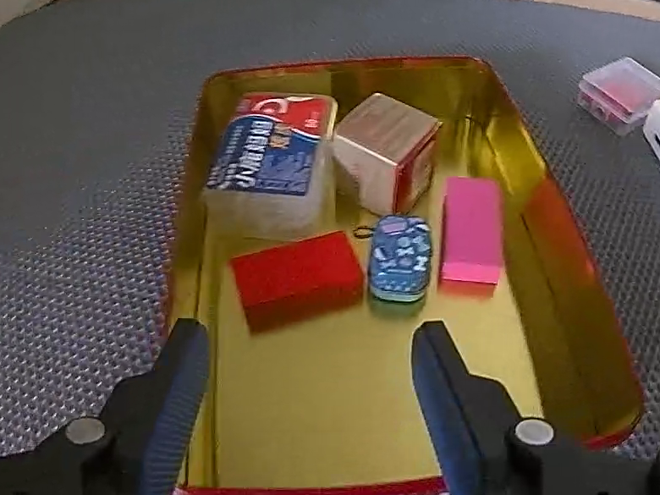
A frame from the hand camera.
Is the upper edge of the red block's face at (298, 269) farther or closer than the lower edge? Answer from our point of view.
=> farther
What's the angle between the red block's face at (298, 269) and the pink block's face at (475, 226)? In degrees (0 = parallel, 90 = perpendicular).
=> 3°
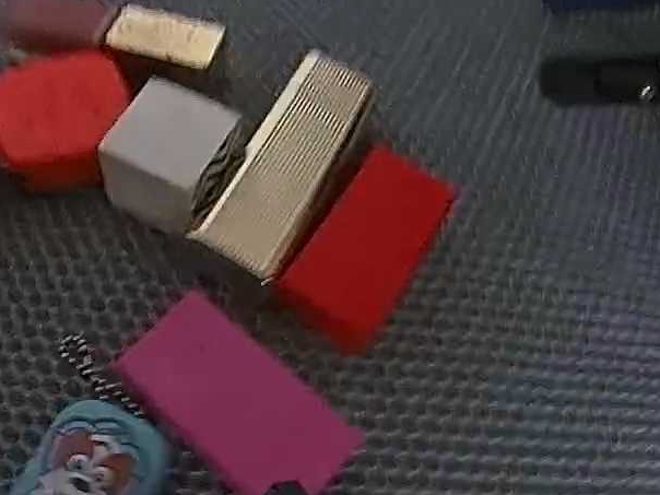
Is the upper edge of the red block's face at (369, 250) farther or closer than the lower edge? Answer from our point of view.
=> farther
